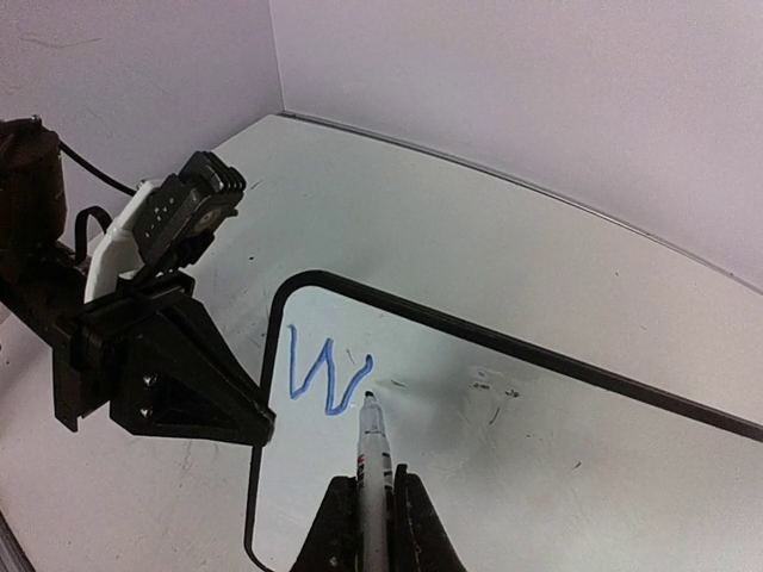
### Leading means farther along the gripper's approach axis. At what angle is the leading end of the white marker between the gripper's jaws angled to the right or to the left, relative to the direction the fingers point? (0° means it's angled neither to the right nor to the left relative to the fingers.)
0°

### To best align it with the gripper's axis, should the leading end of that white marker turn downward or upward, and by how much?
Turn it 21° upward

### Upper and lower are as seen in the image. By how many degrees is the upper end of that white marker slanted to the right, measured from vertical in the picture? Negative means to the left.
-1

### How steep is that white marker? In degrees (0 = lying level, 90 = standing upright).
43°

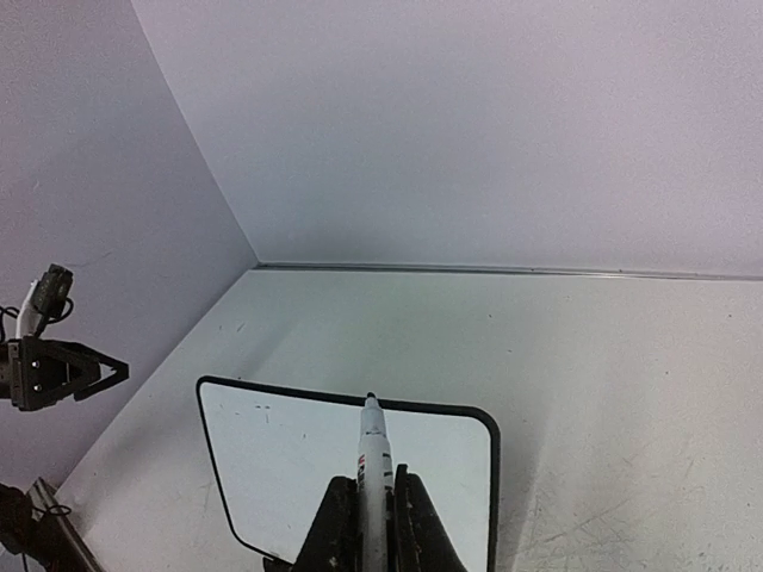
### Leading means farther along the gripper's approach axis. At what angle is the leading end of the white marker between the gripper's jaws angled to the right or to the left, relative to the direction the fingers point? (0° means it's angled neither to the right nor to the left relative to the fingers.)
1° to the right

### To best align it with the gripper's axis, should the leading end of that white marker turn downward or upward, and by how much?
Turn it 15° upward

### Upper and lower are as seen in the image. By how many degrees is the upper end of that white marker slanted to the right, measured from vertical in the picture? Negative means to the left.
1

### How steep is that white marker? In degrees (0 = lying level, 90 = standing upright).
23°

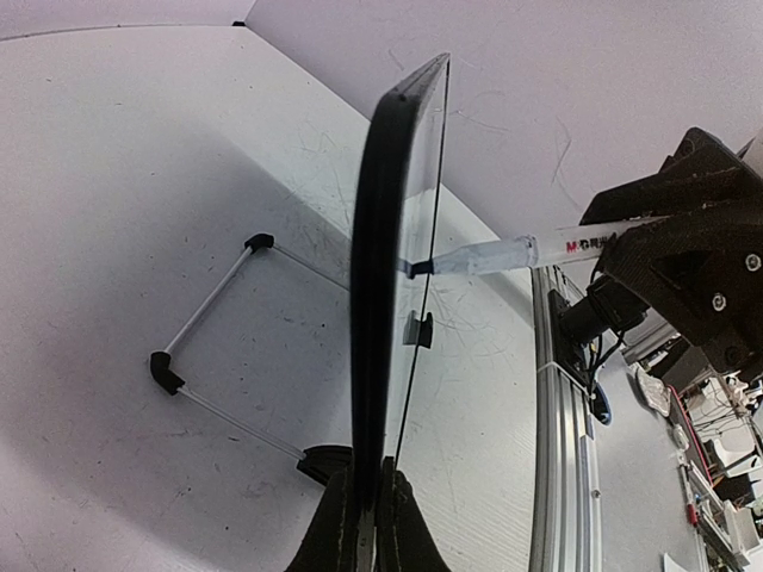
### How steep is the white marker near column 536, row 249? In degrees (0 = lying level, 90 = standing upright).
46°

